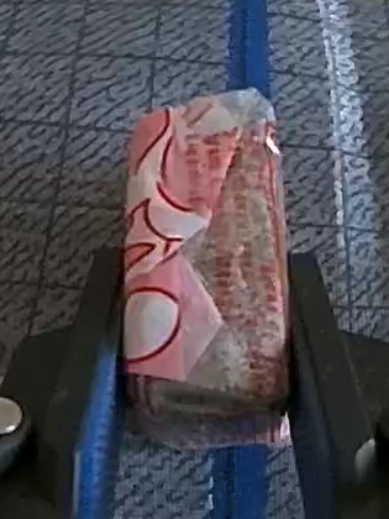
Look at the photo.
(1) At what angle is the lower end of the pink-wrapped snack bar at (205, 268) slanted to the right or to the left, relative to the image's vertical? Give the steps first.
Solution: Ends: lower (209, 445); upper (201, 90)
Result: 1° to the right
